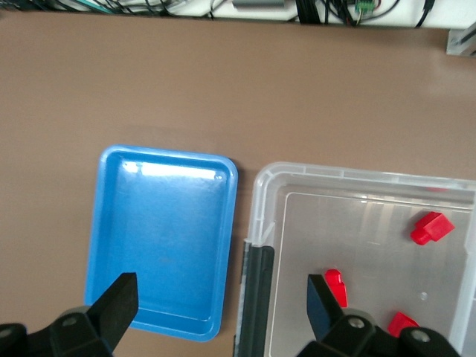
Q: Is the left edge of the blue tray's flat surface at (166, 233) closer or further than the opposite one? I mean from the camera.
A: Further.
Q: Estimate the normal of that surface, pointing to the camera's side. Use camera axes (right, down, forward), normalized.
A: [-0.15, -0.01, -0.99]
